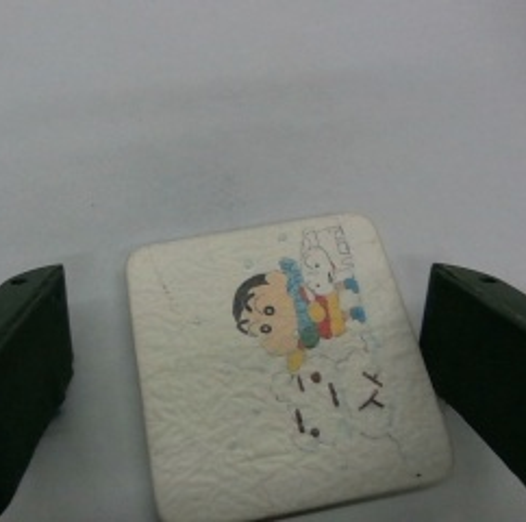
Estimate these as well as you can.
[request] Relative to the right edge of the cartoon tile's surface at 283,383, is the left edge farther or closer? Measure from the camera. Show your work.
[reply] Normal (right, down, forward): (0.14, -0.34, -0.93)
Result: Closer
